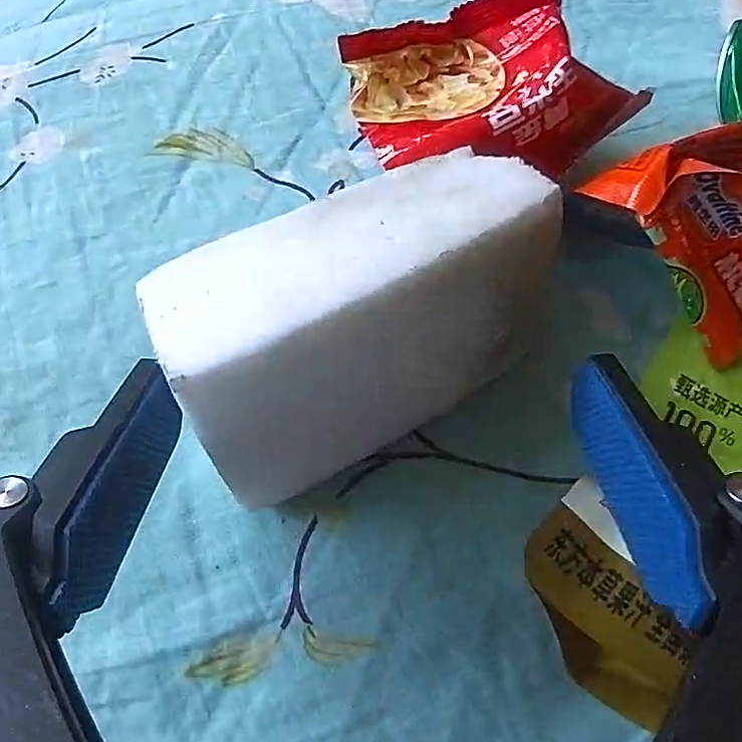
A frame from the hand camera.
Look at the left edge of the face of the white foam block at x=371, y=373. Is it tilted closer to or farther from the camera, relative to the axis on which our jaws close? Closer.
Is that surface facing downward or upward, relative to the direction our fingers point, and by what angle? 19° down.
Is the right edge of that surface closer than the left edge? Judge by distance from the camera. Nope.
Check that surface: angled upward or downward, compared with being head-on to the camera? Down.
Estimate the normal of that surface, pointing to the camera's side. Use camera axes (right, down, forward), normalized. [0.55, 0.65, -0.53]
